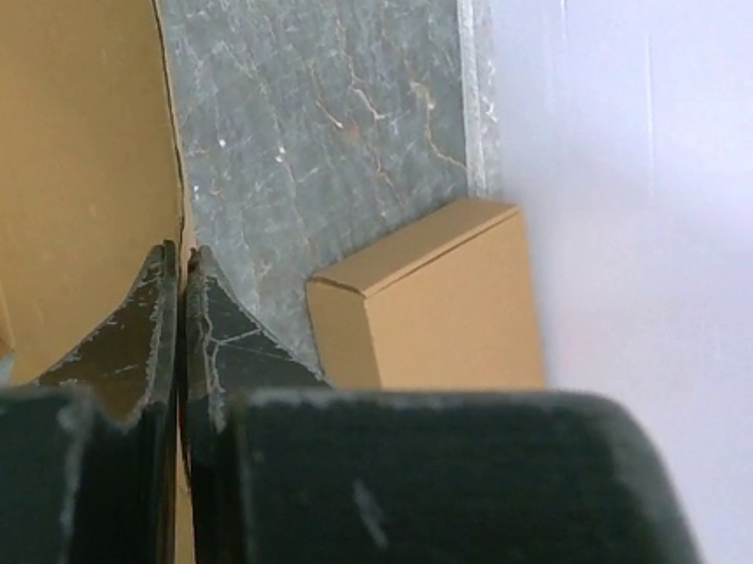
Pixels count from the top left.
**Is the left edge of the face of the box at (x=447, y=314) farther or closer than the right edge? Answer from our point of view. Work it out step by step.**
Normal (right, down, forward): [0.70, 0.19, -0.69]
Result: closer

